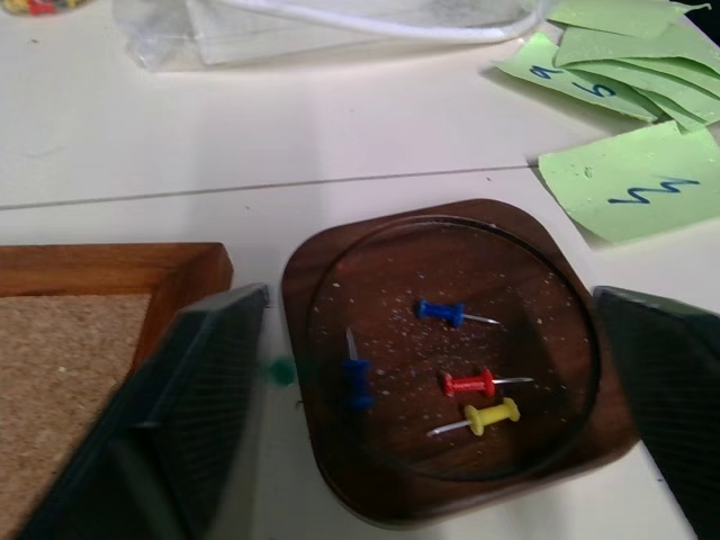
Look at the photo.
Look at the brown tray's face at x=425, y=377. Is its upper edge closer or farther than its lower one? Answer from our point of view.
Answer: Farther
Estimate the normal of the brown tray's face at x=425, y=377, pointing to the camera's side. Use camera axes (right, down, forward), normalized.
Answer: (0.03, -0.54, -0.84)
